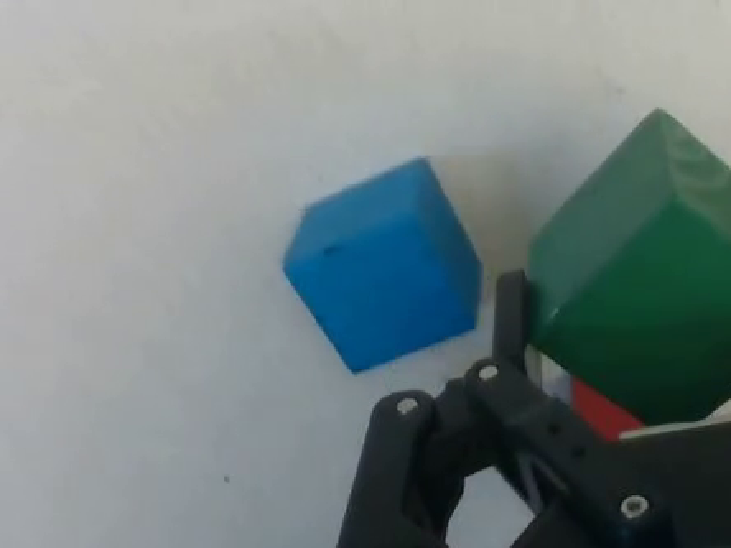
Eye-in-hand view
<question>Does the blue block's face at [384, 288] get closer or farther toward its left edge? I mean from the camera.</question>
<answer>farther</answer>
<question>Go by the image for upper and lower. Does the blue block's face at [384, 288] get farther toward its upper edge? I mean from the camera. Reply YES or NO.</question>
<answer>NO</answer>
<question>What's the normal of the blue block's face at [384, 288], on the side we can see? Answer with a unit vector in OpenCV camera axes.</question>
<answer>x=-0.14, y=0.50, z=-0.86</answer>
